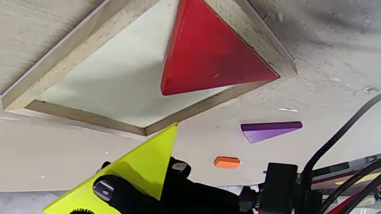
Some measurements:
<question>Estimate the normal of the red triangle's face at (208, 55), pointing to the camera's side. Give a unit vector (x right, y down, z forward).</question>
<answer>(0.21, 0.90, -0.39)</answer>
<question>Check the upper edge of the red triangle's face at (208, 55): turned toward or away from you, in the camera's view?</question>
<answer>toward</answer>
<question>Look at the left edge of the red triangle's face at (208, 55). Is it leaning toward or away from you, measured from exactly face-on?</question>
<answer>toward</answer>
